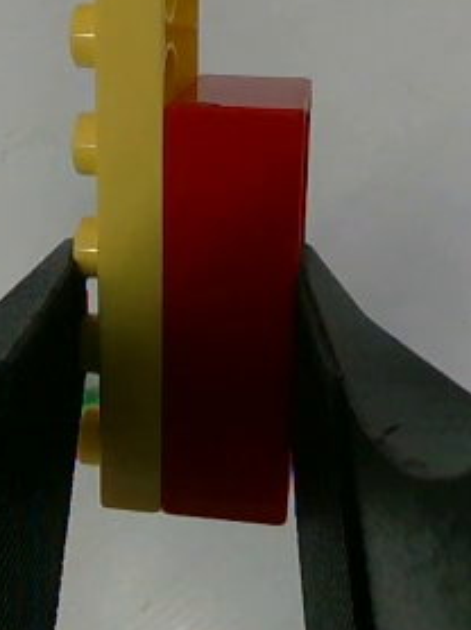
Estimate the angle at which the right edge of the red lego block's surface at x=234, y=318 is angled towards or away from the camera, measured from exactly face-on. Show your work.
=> Normal (right, down, forward): (-0.05, 0.38, -0.92)
Result: towards by 3 deg
